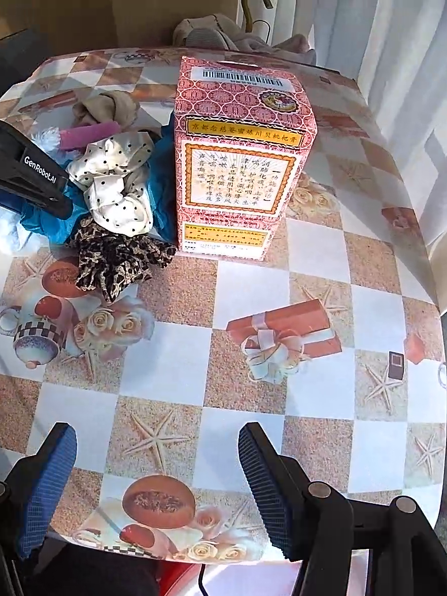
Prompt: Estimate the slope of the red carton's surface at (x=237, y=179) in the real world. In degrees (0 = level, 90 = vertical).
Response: 90°

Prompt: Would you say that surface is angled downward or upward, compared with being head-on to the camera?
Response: down

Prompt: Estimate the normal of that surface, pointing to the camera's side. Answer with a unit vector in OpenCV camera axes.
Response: x=-0.04, y=0.92, z=-0.40

